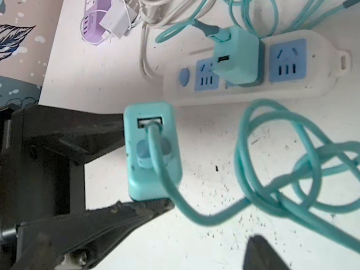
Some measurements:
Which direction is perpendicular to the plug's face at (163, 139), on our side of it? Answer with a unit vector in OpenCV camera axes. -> x=0.06, y=-0.28, z=-0.96
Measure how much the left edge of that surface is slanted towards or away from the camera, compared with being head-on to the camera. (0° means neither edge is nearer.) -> 1 degree towards the camera
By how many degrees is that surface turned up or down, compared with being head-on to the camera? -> 15 degrees up
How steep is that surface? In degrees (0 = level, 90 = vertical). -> 48 degrees
